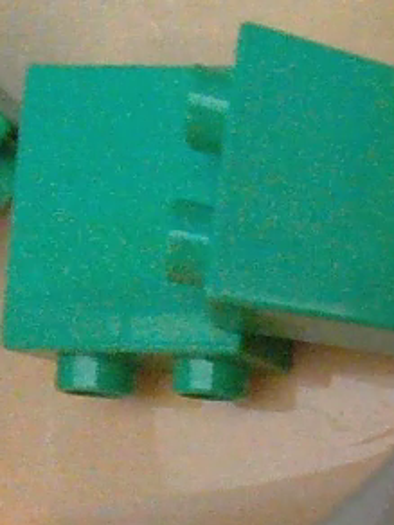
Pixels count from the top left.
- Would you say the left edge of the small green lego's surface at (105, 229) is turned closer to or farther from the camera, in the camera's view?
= Farther
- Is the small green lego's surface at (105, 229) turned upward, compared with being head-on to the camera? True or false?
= True
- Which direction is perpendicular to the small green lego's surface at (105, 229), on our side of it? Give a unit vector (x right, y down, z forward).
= [-0.48, -0.28, -0.83]
